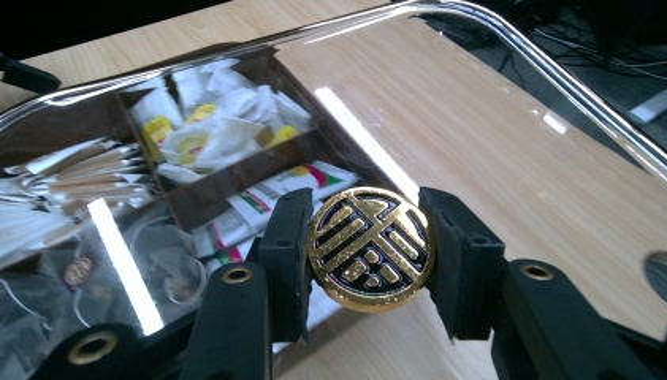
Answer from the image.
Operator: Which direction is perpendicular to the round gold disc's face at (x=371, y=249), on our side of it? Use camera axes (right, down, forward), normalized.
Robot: (-0.02, -0.48, -0.88)
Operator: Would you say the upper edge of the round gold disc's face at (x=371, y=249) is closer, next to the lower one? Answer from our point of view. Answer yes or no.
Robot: No.
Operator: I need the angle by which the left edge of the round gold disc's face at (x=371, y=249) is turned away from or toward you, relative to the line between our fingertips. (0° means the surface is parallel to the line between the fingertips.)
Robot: Away by 2 degrees.
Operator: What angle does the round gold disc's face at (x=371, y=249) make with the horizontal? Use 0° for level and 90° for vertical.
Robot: 7 degrees.
